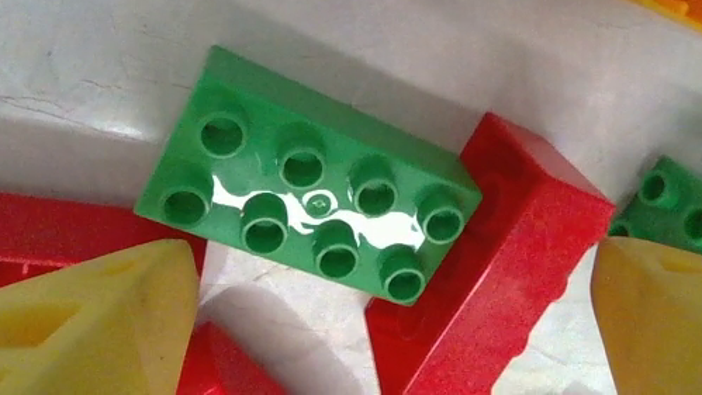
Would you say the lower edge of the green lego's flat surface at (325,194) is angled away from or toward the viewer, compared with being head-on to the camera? Away
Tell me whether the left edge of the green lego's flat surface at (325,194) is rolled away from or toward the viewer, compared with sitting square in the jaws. Toward
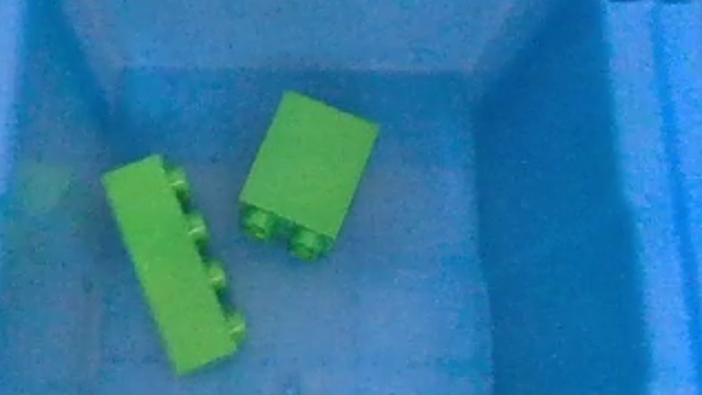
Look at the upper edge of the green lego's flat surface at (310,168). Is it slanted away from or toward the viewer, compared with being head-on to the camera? Away
